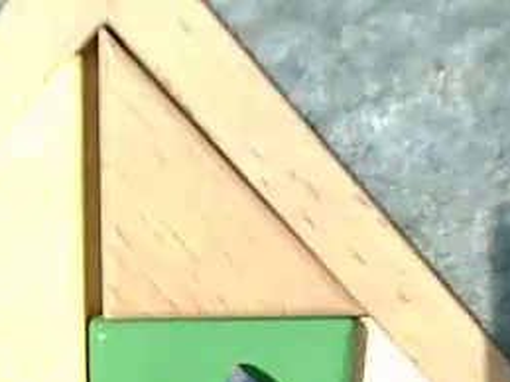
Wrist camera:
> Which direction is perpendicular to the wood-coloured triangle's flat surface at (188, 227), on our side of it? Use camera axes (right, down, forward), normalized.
[0.11, 0.06, -0.99]
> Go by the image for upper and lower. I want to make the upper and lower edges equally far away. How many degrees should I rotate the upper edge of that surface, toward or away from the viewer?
turn it 6° away from the viewer
